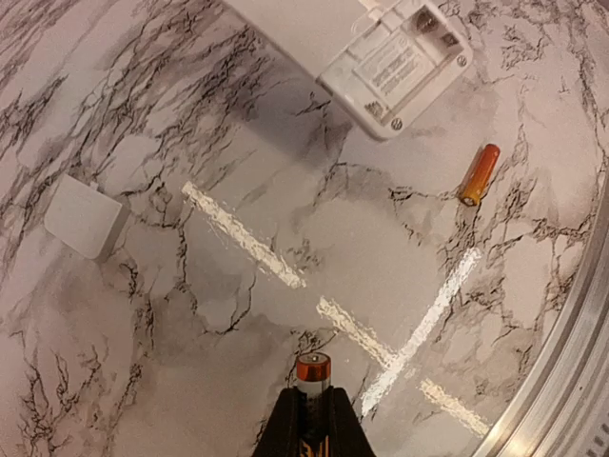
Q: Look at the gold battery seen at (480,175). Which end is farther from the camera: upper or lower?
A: Upper.
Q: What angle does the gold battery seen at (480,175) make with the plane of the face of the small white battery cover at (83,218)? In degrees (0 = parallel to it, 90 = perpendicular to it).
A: 1 degree.
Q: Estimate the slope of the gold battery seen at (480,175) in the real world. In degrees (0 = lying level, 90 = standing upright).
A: 1 degree.
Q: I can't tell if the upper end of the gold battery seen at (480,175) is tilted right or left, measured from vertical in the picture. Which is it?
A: Right.
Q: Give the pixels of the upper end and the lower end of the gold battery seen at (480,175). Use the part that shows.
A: (493,144) and (466,204)
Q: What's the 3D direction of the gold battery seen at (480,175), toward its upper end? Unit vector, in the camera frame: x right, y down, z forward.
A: x=0.57, y=-0.80, z=0.20
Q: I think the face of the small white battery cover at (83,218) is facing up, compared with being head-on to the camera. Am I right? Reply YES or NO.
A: YES
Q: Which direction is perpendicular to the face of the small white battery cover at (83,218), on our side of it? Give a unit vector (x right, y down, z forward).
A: x=0.02, y=-0.20, z=-0.98
